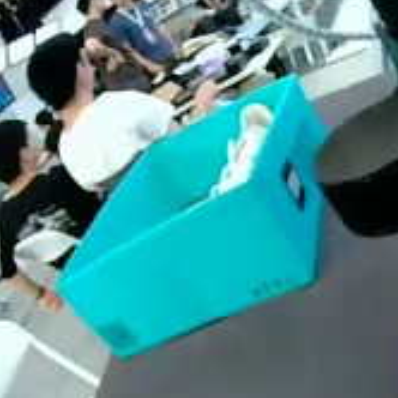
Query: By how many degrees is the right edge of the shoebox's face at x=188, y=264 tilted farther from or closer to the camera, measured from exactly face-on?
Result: 17° closer
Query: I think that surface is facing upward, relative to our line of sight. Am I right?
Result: nope
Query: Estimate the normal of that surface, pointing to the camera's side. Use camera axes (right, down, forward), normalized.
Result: [-0.23, 0.52, -0.82]
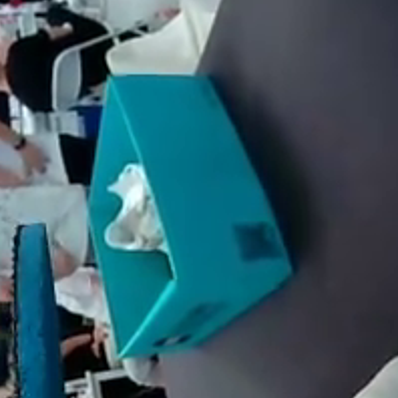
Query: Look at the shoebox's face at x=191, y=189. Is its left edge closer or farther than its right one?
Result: closer
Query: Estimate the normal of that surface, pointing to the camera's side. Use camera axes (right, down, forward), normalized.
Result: [0.31, -0.54, -0.78]
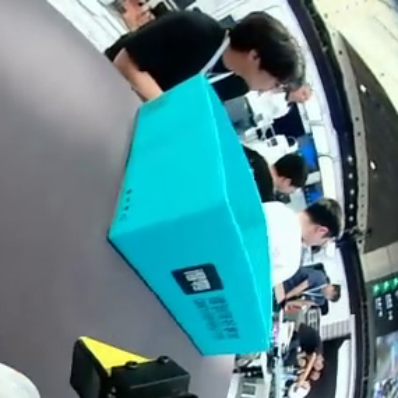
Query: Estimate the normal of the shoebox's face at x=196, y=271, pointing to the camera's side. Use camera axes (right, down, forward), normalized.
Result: [0.00, 0.67, -0.74]
